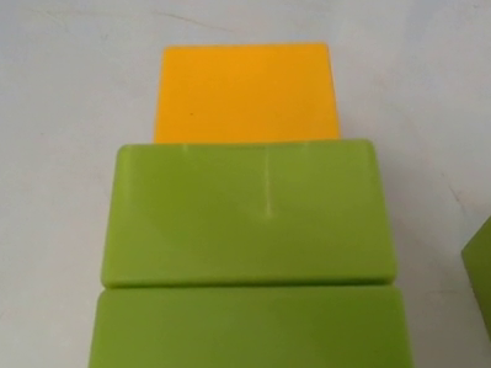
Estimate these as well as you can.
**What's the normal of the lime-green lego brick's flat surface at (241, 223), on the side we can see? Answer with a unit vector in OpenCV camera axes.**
[-0.03, -0.53, -0.84]

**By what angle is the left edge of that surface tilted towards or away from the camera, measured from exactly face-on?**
3° away

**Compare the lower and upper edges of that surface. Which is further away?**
upper

